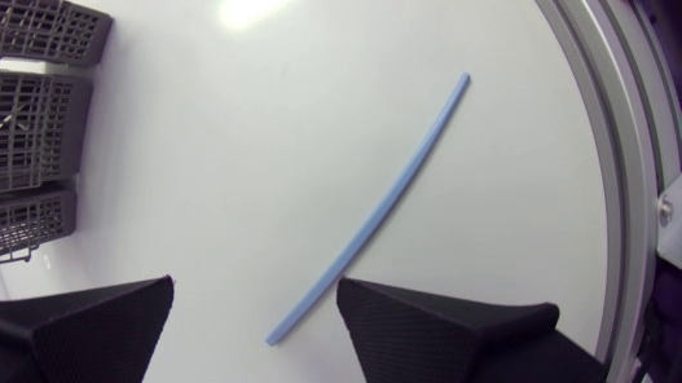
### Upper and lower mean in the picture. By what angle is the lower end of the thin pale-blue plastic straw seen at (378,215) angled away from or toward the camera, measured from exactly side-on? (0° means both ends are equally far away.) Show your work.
Ends: lower (269,344); upper (468,75)
Axis, upper to lower (right, down, forward): [-0.57, 0.80, 0.18]
Result: Away from the camera by 13 degrees.

